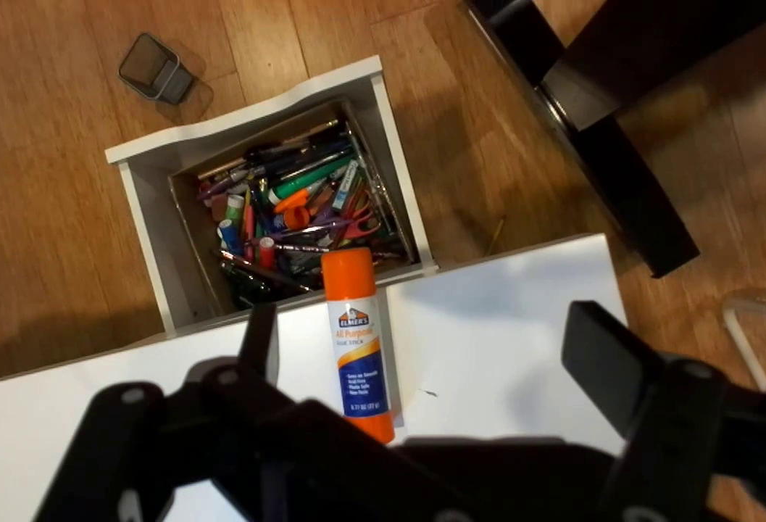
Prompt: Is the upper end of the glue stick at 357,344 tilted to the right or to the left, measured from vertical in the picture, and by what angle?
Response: 8° left

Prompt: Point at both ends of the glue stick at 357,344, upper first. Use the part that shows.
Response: 344,249 and 370,444

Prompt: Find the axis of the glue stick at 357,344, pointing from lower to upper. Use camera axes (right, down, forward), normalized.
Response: (-0.13, -0.99, 0.00)

